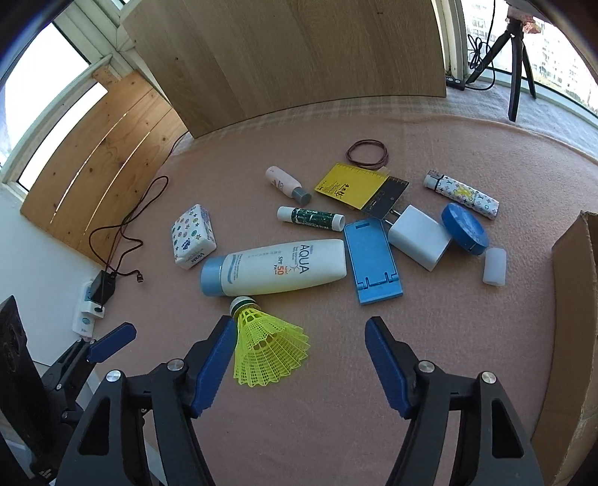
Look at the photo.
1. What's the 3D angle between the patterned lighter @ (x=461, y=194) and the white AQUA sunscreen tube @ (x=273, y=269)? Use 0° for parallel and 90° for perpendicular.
42 degrees
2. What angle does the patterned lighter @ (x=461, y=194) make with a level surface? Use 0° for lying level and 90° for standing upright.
1 degree
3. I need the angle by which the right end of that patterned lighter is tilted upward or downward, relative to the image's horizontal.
down by 26 degrees
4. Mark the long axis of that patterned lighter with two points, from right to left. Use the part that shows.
(x=497, y=213) and (x=424, y=177)
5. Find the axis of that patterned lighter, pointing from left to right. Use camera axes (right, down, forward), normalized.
(0.70, 0.43, -0.57)
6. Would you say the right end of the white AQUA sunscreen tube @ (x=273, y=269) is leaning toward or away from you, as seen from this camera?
toward
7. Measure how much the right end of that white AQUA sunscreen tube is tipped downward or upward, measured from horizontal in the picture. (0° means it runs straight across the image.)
up by 8 degrees
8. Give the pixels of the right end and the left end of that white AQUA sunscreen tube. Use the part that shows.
(x=347, y=259) and (x=199, y=279)
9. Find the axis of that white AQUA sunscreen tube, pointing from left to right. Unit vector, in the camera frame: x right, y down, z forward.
(0.96, -0.16, -0.25)
